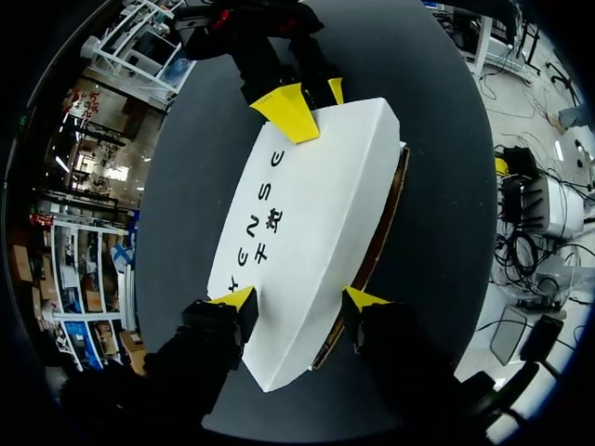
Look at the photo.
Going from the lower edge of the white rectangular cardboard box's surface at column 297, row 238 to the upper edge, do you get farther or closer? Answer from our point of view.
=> Farther.
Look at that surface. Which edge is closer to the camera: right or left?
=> Right.
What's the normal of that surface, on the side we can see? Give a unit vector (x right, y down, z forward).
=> (-0.66, -0.17, -0.73)
